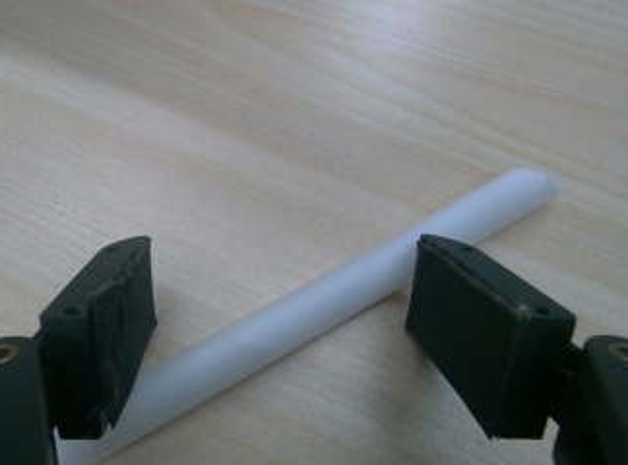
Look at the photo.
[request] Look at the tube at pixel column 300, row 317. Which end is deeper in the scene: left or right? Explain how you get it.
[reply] Ends: right column 546, row 173; left column 58, row 457
Axis, left to right (right, down, forward): x=0.82, y=-0.45, z=0.35
Result: right
